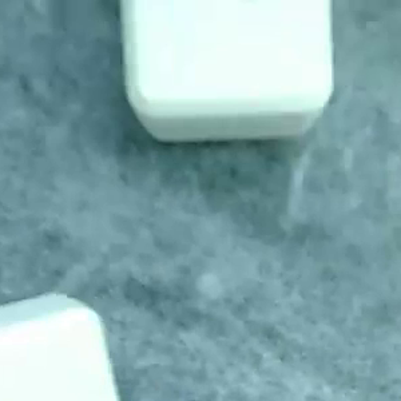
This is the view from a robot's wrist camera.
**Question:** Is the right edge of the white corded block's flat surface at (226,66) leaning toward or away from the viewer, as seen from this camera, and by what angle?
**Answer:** Toward by 2°

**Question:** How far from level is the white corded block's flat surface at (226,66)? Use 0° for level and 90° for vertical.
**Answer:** 7°

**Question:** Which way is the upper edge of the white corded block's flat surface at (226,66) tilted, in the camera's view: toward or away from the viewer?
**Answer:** Away

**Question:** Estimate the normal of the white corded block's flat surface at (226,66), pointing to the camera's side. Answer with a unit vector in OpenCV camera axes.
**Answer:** [-0.08, -0.10, -0.99]

